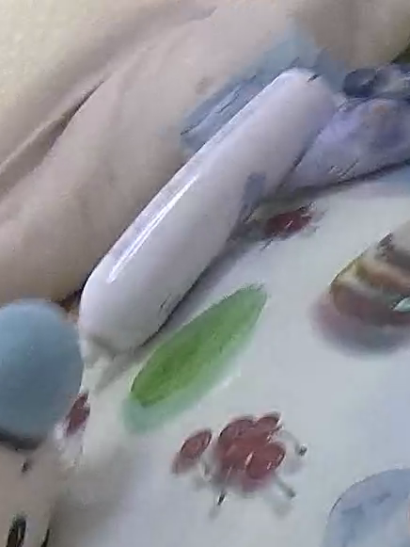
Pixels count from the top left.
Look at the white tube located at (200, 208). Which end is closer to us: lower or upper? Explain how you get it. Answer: Ends: upper (322, 81); lower (94, 350)
Axis, lower to upper (right, down, forward): [0.57, -0.76, 0.31]
Result: Lower
